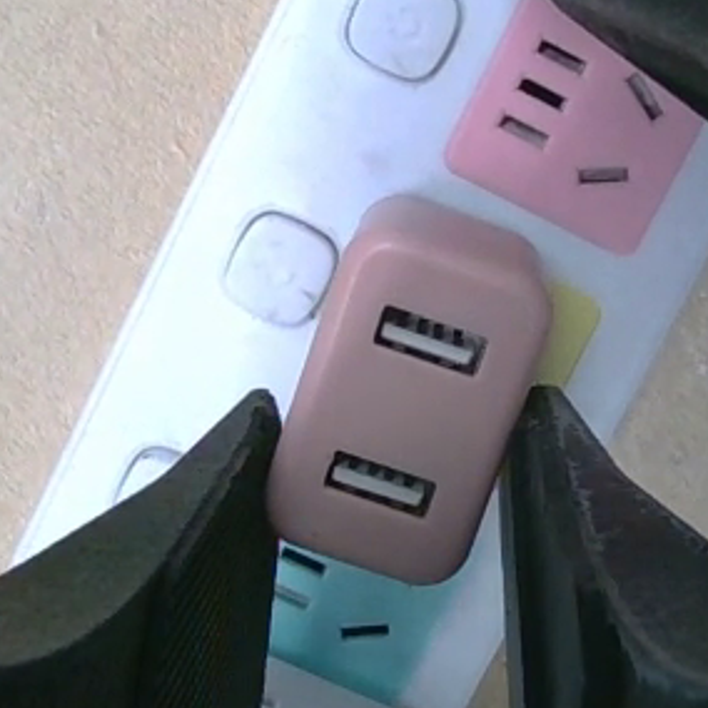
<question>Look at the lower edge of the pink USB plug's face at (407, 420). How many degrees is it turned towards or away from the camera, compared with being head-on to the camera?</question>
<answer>Away from the camera by 16°.</answer>
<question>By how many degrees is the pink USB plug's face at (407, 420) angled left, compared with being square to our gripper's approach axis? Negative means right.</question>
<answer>-3</answer>
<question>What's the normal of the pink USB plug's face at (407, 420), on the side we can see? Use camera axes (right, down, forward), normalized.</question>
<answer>x=-0.06, y=0.21, z=-0.98</answer>
